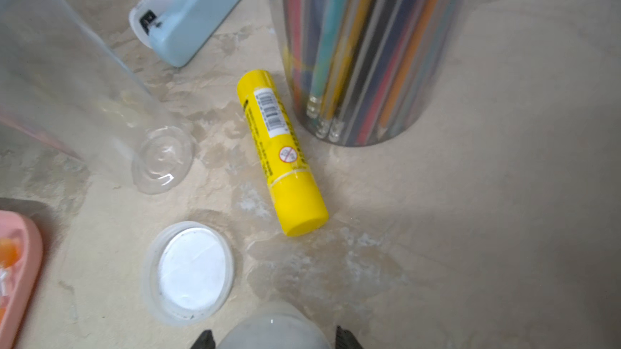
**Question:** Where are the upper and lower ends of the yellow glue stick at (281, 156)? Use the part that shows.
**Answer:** (249, 71) and (309, 231)

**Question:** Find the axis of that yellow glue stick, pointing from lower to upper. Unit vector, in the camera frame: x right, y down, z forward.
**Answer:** x=-0.38, y=-0.85, z=0.36

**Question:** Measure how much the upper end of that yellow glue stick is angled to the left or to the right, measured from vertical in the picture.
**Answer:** 21 deg to the left

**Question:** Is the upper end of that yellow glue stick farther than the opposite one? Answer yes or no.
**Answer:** yes

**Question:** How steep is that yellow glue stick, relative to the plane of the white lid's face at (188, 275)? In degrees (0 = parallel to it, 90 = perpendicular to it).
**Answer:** 4 deg

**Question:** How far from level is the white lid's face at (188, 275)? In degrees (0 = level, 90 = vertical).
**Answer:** 3 deg

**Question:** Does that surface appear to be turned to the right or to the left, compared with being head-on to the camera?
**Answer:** to the left

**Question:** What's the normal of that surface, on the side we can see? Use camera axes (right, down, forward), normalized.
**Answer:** x=-0.14, y=-0.40, z=-0.91

